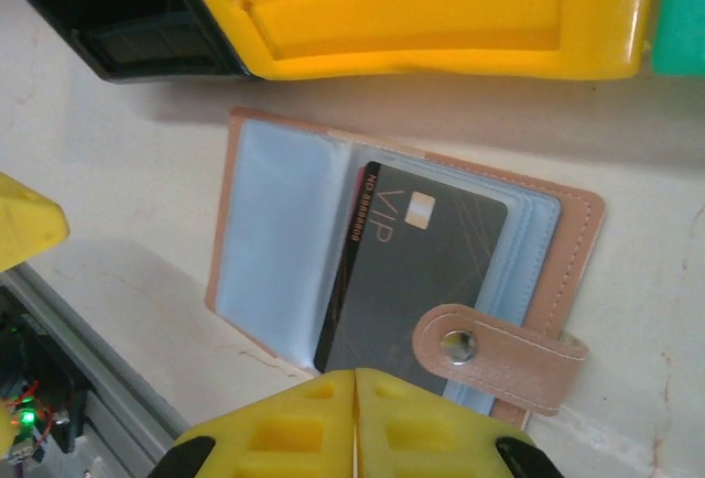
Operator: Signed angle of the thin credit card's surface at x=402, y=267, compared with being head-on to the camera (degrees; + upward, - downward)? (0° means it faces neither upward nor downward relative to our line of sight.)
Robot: -7
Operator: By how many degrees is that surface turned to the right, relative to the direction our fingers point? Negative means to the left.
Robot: -39
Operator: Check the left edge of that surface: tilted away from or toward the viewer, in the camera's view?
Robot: away
